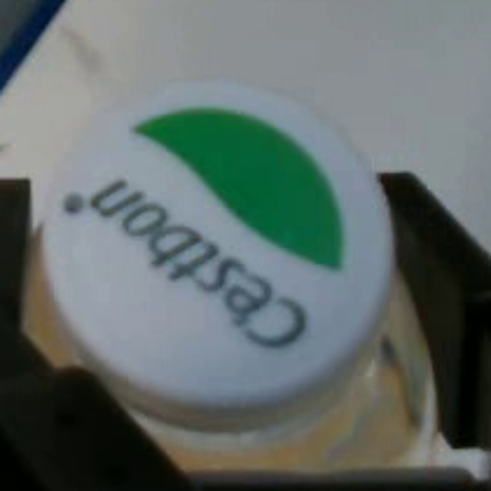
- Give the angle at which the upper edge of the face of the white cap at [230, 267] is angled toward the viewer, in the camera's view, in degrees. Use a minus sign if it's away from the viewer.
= -29
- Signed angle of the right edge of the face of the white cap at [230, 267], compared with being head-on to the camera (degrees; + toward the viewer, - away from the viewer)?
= 1
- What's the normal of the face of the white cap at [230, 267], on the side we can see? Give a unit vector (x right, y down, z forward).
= x=-0.01, y=-0.50, z=-0.87
